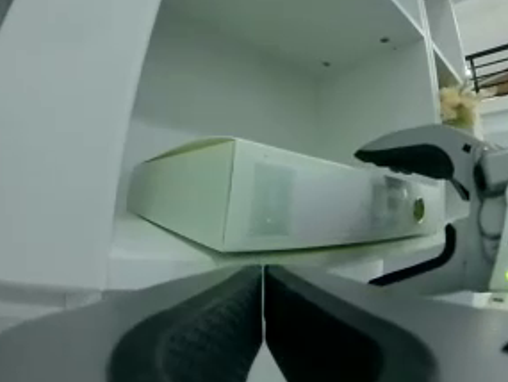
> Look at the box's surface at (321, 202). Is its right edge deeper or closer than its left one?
deeper
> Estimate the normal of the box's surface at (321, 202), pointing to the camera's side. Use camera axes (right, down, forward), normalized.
[0.56, 0.12, -0.82]
